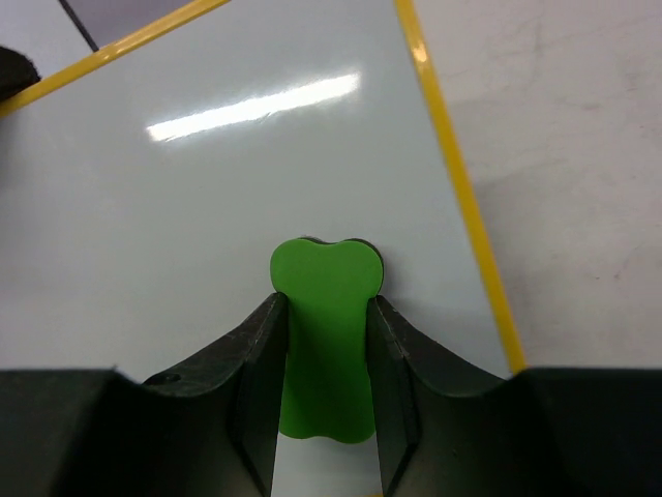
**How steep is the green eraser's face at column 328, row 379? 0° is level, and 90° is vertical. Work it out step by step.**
Normal (right, down, forward): (-0.15, 0.09, -0.98)
Up: (-0.35, -0.46, -0.82)
Result: 36°.

